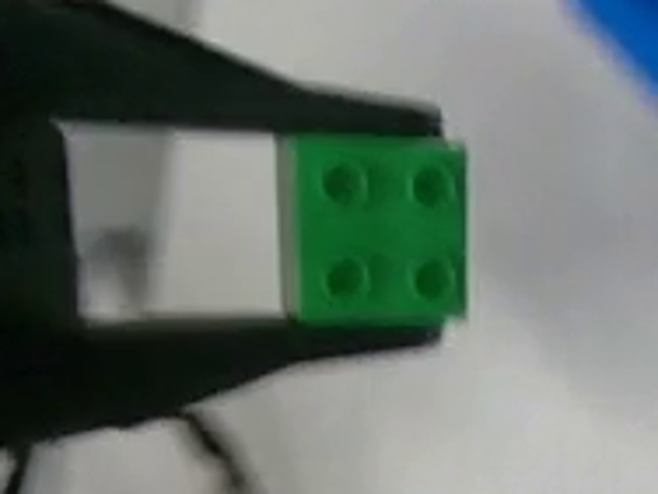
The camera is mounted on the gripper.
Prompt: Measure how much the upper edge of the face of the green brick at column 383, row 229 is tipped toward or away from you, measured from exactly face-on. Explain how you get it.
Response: Normal (right, down, forward): (0.19, 0.00, -0.98)
Result: 1 degree away

